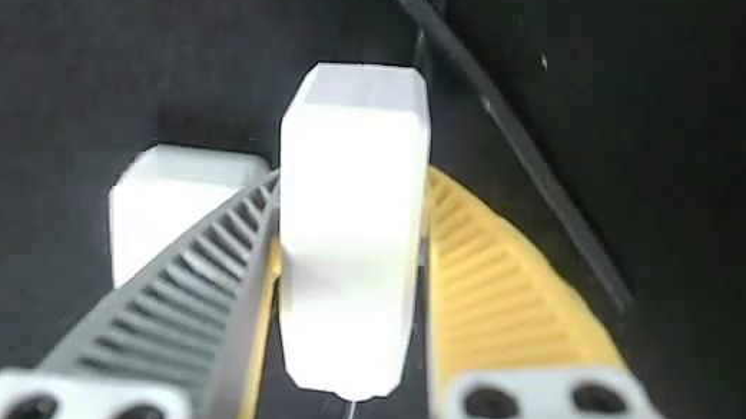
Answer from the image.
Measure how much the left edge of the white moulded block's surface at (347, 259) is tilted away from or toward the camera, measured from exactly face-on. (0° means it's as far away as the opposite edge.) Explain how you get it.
Normal (right, down, forward): [-0.08, 0.44, -0.89]
Result: Away from the camera by 8 deg.

